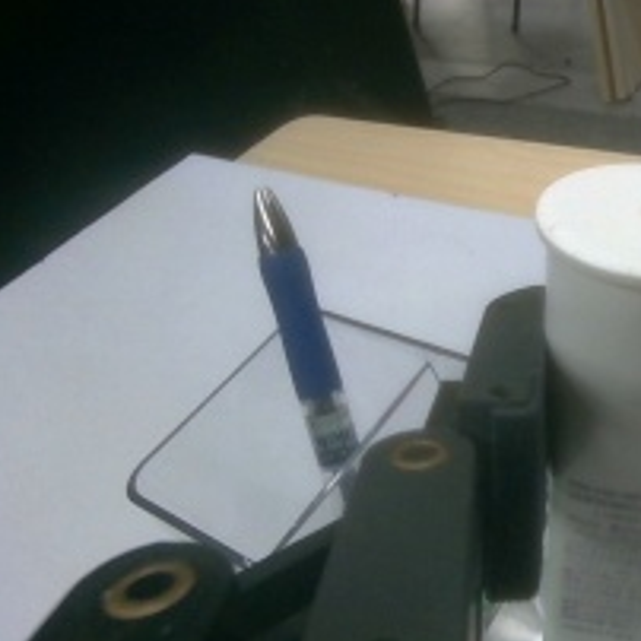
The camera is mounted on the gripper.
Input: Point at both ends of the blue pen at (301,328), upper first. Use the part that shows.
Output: (261,188) and (341,464)
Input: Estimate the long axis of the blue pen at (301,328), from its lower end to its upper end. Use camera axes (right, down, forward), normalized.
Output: [-0.26, -0.95, -0.18]
